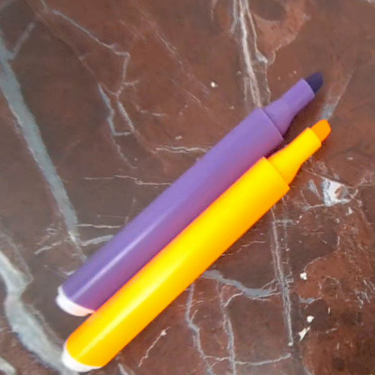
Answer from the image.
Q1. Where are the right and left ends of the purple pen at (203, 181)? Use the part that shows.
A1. (321, 74) and (63, 309)

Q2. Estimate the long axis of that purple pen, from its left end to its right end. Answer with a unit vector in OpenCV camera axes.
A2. (0.72, -0.67, -0.16)

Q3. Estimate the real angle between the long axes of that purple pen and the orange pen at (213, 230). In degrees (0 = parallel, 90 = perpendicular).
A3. 1 degree.

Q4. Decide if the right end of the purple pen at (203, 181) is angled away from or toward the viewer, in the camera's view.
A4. Toward.

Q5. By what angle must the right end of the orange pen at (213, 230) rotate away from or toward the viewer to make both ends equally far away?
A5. Turn it away from the viewer by 13 degrees.

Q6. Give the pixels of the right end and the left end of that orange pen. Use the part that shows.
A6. (327, 122) and (69, 368)

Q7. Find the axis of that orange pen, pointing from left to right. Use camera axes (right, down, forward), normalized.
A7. (0.71, -0.68, -0.16)

